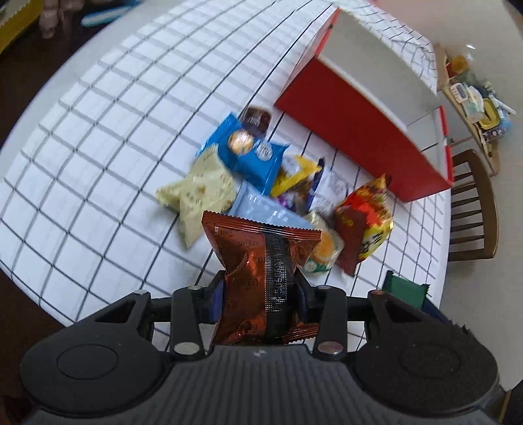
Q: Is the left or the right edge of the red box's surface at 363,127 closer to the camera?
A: The right edge
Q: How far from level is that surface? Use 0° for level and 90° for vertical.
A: 86 degrees
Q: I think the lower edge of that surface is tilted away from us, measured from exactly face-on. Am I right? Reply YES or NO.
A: YES
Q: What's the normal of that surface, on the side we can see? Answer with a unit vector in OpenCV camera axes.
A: x=-0.40, y=0.87, z=-0.30
